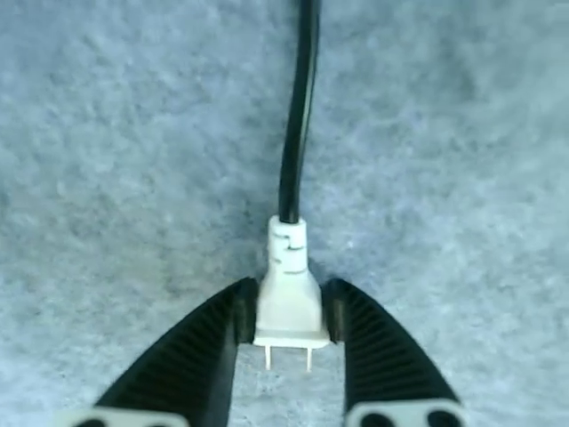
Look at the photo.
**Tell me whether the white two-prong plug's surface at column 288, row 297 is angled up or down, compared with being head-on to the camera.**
Down.

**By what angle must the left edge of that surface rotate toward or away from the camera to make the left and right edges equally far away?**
Turn it toward the camera by 6 degrees.

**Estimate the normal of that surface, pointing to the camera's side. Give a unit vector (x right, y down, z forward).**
(-0.10, 0.41, -0.91)

